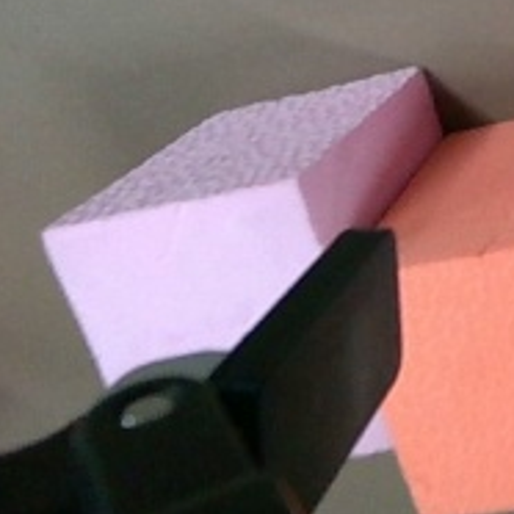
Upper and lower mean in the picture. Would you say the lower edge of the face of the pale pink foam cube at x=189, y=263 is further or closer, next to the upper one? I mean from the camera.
Further
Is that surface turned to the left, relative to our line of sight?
Yes
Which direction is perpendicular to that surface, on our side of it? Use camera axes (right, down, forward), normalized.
[-0.49, 0.44, -0.75]
